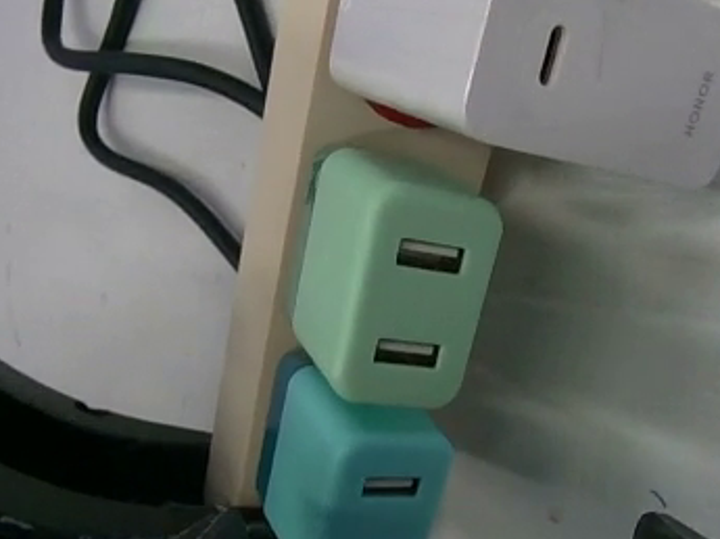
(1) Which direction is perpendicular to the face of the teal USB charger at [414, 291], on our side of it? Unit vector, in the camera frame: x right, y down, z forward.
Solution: (0.25, 0.28, -0.93)
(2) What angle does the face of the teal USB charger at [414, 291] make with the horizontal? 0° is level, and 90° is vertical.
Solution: 62 degrees
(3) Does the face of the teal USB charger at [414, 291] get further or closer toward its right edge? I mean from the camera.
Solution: Further
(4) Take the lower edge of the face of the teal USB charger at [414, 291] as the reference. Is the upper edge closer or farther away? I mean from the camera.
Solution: Closer
